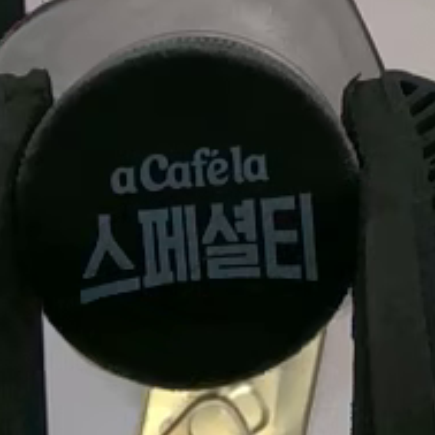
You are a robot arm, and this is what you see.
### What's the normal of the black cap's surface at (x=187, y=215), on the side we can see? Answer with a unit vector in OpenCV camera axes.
(-0.03, 0.26, -0.96)

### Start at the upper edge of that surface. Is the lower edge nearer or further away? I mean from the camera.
Further away.

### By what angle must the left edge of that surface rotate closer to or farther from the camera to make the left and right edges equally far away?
Turn it closer to the camera by 4 degrees.

